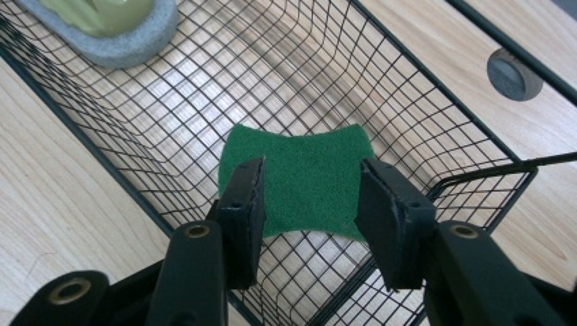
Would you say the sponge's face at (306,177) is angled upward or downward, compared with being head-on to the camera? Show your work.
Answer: Normal (right, down, forward): (0.08, -0.20, -0.98)
Result: Up.
